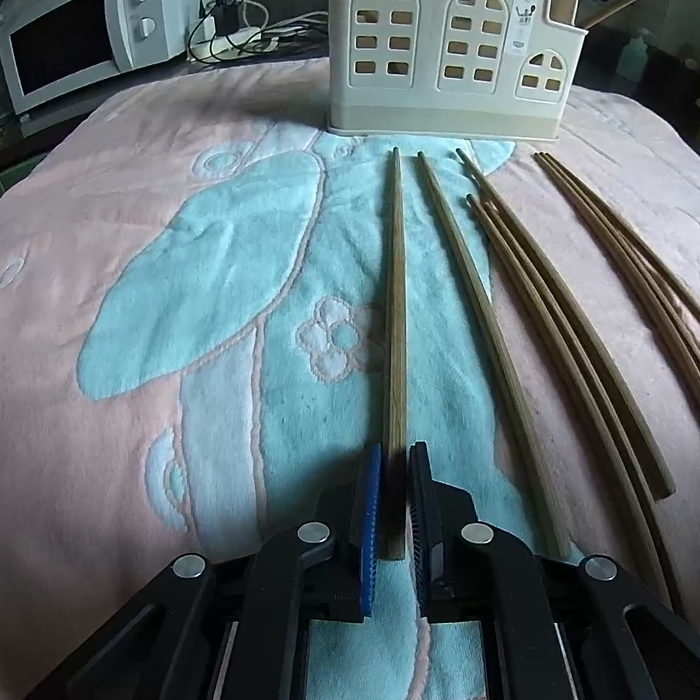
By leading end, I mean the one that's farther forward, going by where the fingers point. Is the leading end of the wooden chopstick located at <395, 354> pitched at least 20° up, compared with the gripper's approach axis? Yes.
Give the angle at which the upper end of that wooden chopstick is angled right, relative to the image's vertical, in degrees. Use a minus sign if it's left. 1
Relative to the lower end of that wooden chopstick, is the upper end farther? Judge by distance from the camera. Yes.
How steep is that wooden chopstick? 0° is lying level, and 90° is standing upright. 1°.
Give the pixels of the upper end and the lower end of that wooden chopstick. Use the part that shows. <397, 147> and <393, 559>
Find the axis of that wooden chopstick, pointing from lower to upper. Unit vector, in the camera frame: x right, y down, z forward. x=0.07, y=-0.82, z=0.57
